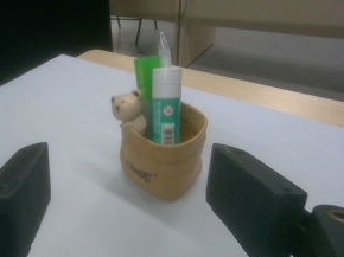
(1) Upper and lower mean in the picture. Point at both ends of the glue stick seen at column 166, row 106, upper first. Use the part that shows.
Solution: column 167, row 68 and column 165, row 144
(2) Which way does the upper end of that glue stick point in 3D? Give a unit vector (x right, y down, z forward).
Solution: (0.03, -0.98, -0.17)
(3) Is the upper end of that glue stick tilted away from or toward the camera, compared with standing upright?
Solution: Away.
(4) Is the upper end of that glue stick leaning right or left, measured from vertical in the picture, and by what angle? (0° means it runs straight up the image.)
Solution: Right by 2°.
